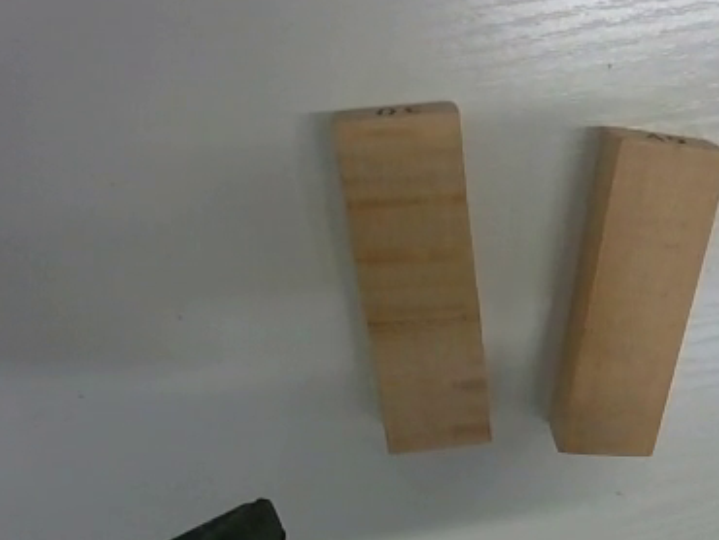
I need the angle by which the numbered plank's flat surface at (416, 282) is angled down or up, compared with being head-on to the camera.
down by 21°
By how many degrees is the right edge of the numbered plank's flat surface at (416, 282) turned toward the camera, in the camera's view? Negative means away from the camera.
0
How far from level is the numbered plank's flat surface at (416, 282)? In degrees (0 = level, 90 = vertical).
1°
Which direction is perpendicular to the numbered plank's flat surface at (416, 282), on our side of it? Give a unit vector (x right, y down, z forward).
(-0.06, 0.34, -0.94)
